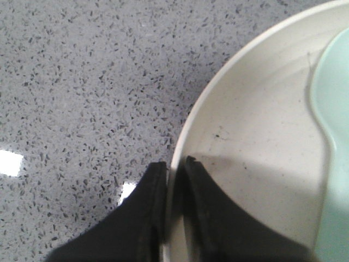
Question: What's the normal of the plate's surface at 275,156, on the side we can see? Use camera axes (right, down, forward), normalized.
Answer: x=-0.09, y=-0.04, z=-0.99

